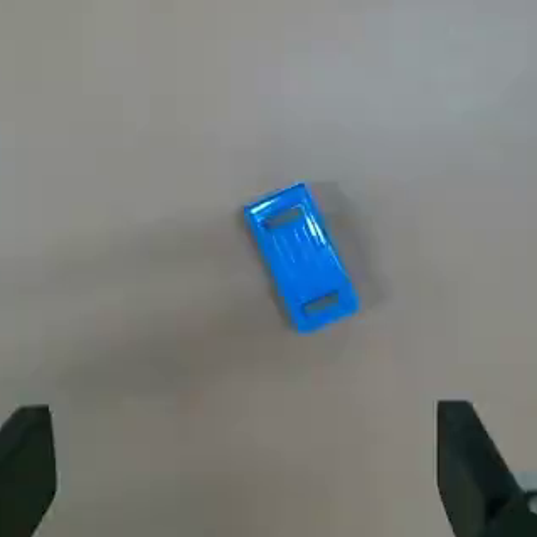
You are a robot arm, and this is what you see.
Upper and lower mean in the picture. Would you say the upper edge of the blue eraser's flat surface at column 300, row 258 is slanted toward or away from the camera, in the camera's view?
toward the camera
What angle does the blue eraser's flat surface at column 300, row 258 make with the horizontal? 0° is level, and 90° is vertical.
3°
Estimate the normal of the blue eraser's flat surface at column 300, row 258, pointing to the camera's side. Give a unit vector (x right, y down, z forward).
(-0.03, 0.17, -0.98)
